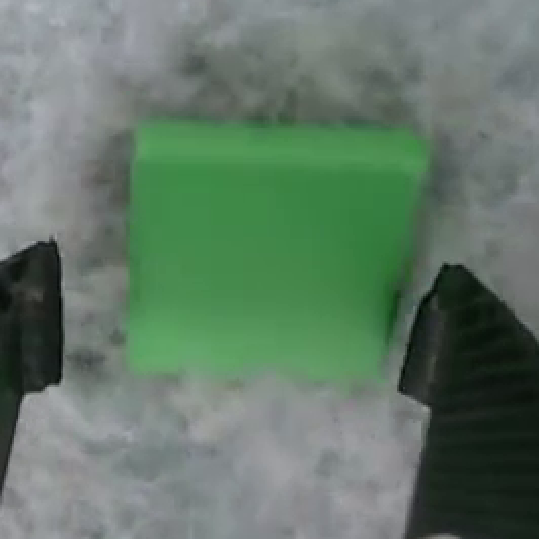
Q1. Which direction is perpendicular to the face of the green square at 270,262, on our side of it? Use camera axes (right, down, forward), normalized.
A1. (0.08, 0.60, -0.79)

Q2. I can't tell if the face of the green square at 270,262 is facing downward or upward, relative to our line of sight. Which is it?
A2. Downward

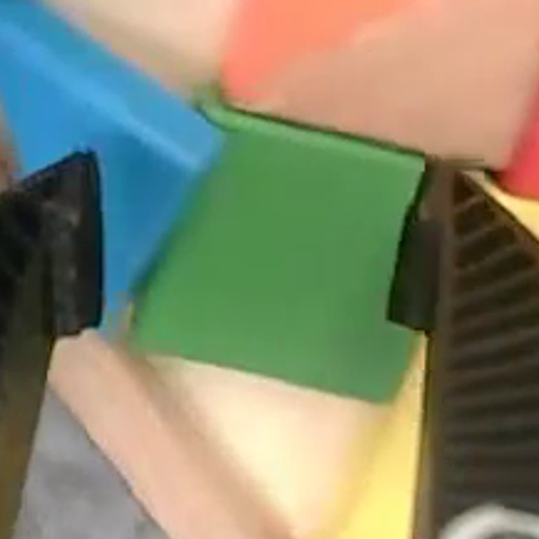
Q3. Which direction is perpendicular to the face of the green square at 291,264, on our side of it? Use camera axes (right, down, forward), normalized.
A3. (0.08, 0.54, -0.84)

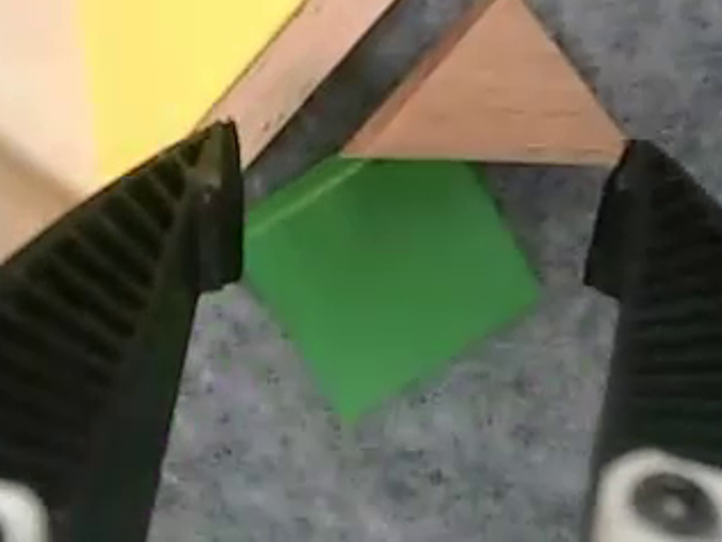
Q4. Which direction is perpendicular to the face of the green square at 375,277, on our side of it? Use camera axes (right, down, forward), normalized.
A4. (0.19, 0.43, -0.88)

